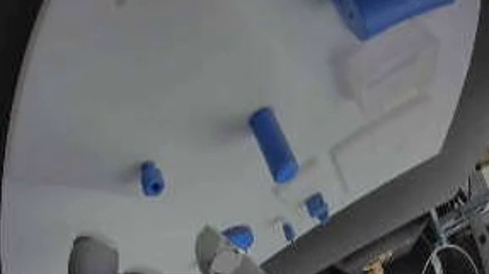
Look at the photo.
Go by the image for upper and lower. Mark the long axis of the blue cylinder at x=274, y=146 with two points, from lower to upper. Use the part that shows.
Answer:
x=288, y=181 and x=258, y=111
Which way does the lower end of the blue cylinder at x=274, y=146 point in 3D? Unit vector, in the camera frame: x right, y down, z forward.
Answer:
x=0.35, y=0.71, z=-0.61
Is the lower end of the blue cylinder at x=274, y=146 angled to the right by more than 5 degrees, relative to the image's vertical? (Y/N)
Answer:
Y
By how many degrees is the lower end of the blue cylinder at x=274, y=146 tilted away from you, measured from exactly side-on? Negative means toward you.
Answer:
-34
